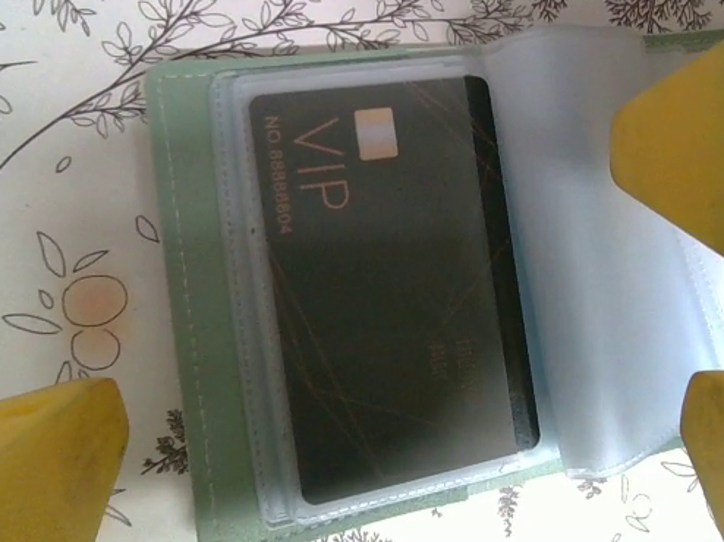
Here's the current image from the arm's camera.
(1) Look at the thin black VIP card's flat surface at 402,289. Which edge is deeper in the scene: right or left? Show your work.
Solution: Normal (right, down, forward): [0.14, 0.04, -0.99]
Result: right
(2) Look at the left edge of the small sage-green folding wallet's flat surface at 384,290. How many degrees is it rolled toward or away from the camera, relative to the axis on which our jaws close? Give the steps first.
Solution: Normal (right, down, forward): [0.11, 0.05, -0.99]
Line between the fingertips: [1.00, -0.01, -0.07]
Result: toward by 10°
